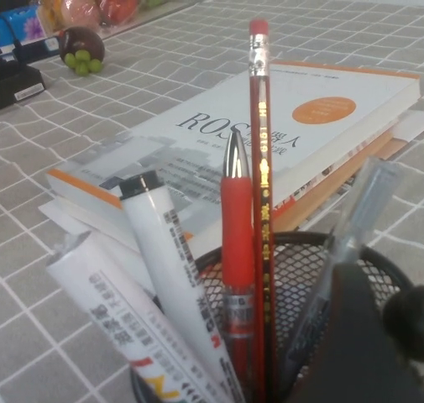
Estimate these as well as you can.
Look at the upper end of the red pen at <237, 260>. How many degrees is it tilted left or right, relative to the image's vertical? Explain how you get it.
Ends: upper <234, 128>; lower <241, 402>
Result: 2 deg left
